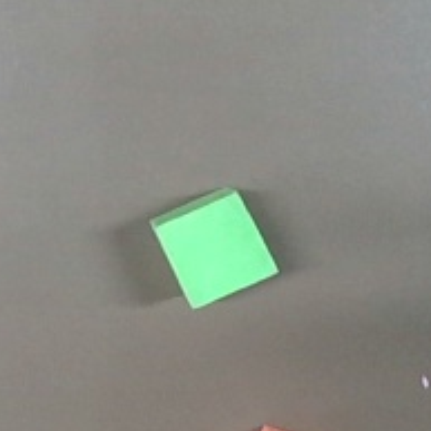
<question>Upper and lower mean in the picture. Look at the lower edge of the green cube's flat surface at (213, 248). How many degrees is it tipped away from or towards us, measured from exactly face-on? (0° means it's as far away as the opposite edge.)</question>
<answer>7° away from us</answer>
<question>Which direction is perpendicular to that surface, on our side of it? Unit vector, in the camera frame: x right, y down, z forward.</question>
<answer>x=0.10, y=0.09, z=-0.99</answer>
